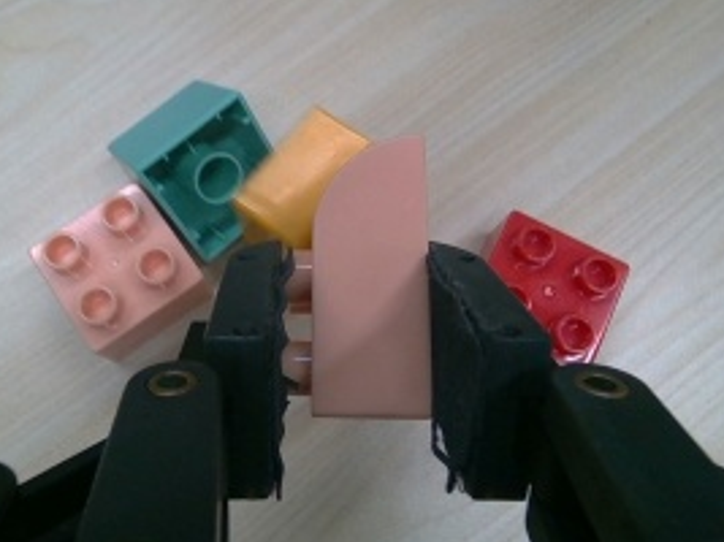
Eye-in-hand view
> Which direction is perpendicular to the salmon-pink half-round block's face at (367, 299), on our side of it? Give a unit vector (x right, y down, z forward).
x=0.10, y=-0.20, z=-0.98
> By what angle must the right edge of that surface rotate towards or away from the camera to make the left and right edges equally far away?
turn it 6 deg towards the camera
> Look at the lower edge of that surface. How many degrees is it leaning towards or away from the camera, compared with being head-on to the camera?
9 deg towards
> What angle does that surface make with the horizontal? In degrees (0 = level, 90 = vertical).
3 deg
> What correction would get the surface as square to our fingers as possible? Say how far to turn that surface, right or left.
0 deg
